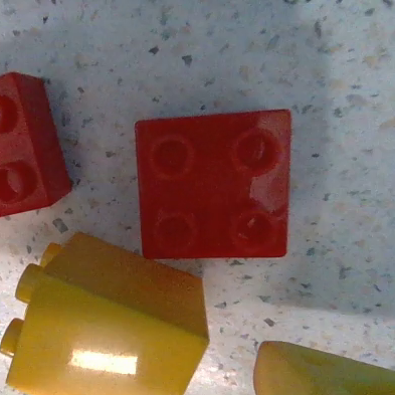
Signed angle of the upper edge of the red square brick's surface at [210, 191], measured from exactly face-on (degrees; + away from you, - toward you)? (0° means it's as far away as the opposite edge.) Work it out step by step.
Normal (right, down, forward): (-0.02, 0.19, -0.98)
Result: -10
